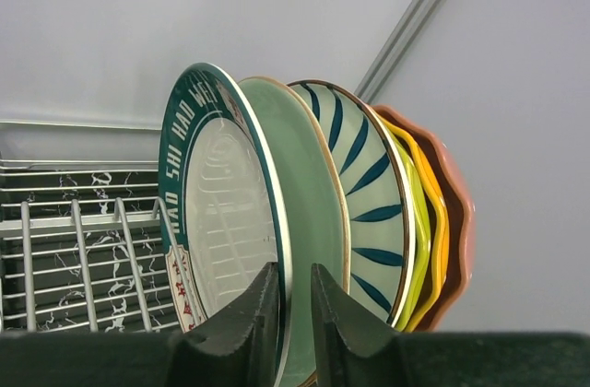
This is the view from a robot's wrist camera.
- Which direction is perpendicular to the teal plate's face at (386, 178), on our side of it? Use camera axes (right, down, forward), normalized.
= [-0.79, -0.02, -0.61]
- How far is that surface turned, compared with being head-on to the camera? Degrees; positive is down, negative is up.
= -4
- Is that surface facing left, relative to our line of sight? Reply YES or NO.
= YES
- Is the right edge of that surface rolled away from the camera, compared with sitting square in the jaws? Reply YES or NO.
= NO
